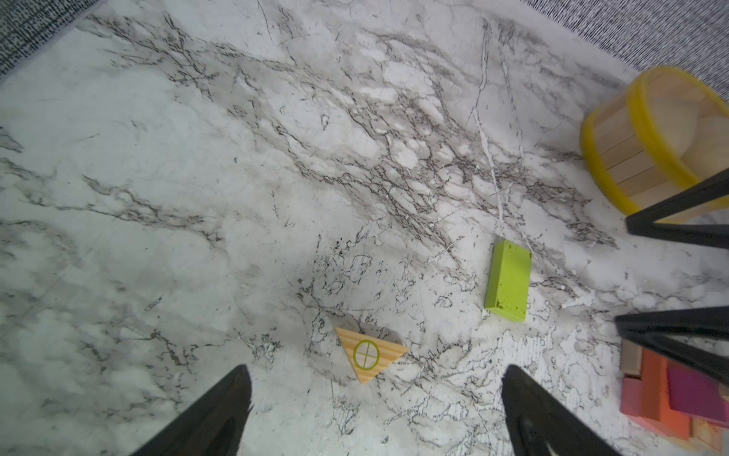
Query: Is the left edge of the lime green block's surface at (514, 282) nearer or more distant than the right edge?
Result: nearer
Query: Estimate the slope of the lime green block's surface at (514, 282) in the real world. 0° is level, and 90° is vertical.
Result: 0 deg
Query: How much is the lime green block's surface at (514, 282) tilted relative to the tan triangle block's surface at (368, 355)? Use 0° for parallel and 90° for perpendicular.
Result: 0 deg
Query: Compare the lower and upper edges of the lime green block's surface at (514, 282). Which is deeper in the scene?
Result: the upper edge
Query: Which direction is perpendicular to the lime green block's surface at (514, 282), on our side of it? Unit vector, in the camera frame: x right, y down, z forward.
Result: (0.20, -0.32, -0.92)
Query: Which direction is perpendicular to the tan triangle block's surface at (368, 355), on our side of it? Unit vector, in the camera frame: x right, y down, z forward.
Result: (0.21, -0.33, -0.92)
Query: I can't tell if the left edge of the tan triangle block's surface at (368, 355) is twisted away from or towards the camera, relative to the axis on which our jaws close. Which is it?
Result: towards the camera
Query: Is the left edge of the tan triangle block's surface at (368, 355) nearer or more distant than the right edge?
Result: nearer
